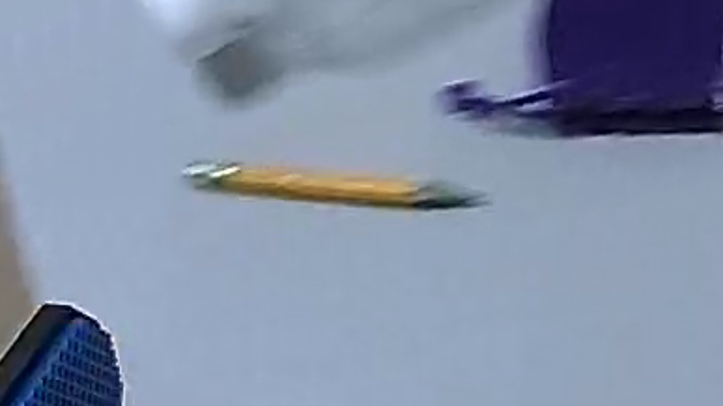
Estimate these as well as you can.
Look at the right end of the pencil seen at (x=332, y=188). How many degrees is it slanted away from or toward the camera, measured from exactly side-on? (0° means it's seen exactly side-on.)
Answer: 22 degrees toward
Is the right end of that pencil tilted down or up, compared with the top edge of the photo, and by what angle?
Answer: 5 degrees down
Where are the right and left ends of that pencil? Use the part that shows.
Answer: (x=479, y=199) and (x=185, y=175)
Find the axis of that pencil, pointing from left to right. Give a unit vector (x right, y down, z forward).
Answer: (0.94, 0.07, -0.34)
